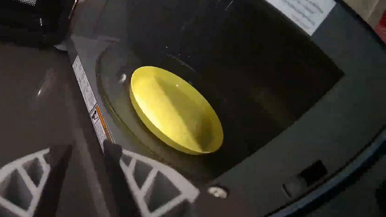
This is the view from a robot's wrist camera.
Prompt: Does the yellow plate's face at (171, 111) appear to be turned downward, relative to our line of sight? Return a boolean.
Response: False

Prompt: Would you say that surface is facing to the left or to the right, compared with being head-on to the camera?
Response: To the right

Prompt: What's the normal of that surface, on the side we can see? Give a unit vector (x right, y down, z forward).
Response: (0.67, -0.63, -0.39)

